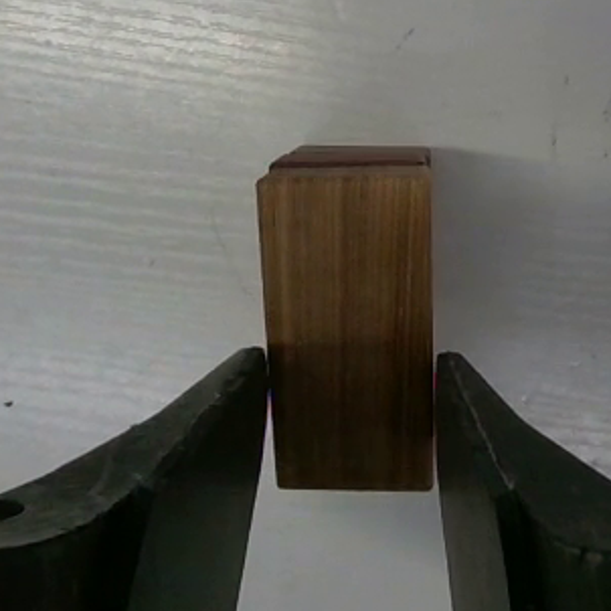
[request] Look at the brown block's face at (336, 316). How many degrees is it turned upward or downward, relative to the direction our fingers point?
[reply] 36 deg up
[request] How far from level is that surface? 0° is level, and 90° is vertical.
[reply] 3 deg
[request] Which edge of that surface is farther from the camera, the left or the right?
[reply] left
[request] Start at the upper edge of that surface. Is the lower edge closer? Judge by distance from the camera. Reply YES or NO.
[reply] NO
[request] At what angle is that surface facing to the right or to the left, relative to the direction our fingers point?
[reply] 8 deg left
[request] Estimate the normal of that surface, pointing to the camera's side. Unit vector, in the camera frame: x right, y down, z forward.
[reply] (-0.20, 0.27, -0.94)
